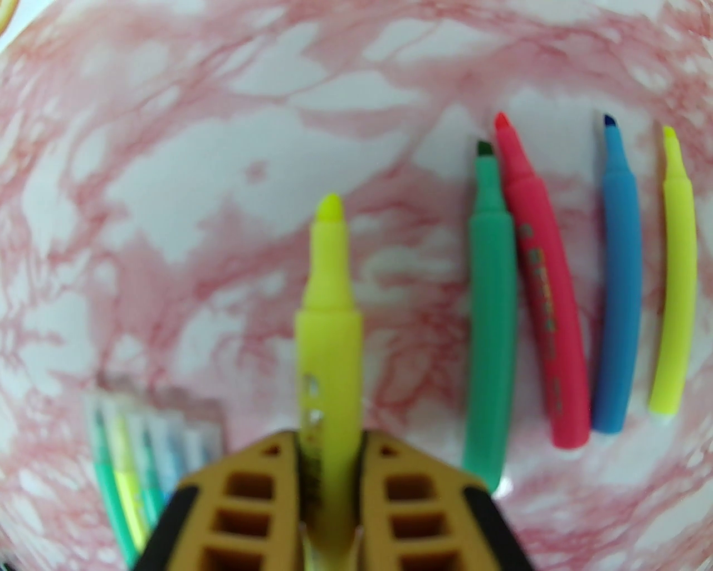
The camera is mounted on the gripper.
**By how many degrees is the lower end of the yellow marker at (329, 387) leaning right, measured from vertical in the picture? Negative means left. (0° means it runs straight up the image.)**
0

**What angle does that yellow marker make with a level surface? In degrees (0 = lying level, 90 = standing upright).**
3 degrees

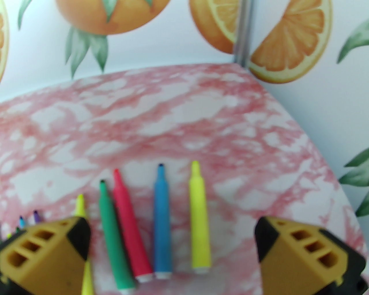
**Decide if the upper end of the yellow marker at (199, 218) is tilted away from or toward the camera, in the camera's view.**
away

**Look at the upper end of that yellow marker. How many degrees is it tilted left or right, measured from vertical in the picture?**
4 degrees left

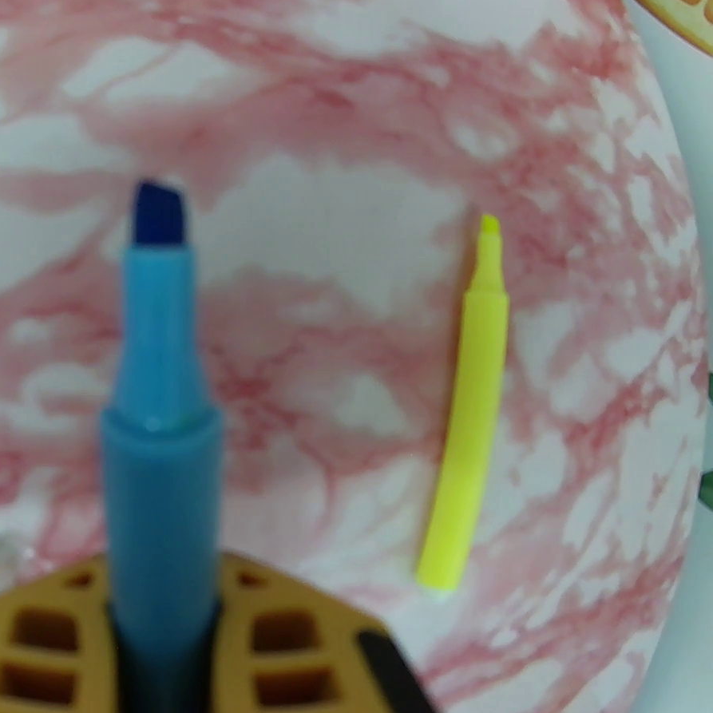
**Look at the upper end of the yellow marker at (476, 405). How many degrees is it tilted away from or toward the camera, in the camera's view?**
2 degrees away

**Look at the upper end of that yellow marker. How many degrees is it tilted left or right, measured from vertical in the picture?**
8 degrees right

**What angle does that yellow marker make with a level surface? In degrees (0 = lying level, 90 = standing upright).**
2 degrees

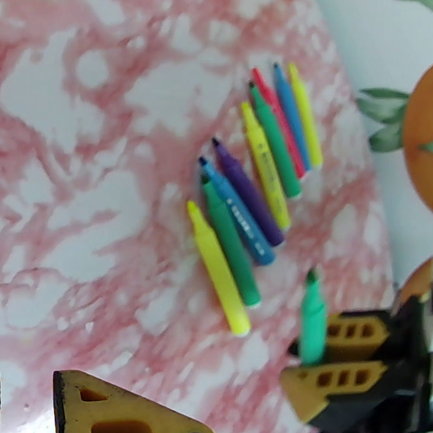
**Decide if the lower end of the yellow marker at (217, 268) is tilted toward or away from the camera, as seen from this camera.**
away

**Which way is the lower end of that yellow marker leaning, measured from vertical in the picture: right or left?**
right

